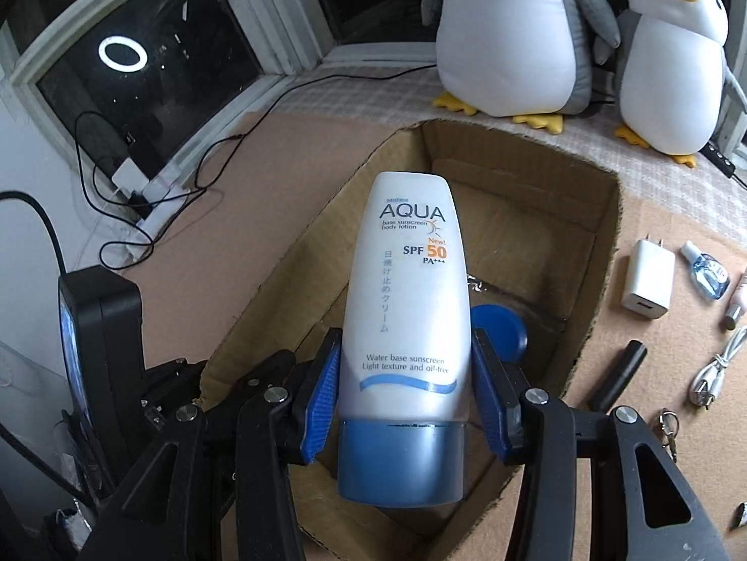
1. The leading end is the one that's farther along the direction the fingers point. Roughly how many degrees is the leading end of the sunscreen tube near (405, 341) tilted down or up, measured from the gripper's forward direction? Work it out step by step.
Ends: upper (405, 172); lower (405, 507)
Axis, lower to upper (right, down, forward): x=0.05, y=-0.91, z=0.41
Fingers: x=0.10, y=-0.33, z=0.94
Result: 46° up
